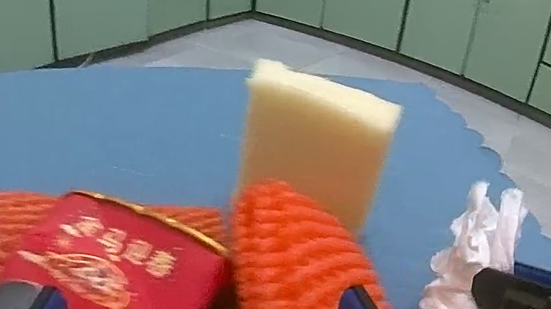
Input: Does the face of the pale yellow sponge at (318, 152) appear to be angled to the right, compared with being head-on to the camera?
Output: No
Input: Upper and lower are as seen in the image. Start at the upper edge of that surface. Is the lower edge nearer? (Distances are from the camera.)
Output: No
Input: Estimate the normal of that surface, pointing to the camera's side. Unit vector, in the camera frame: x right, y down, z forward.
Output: x=-0.41, y=0.42, z=-0.81
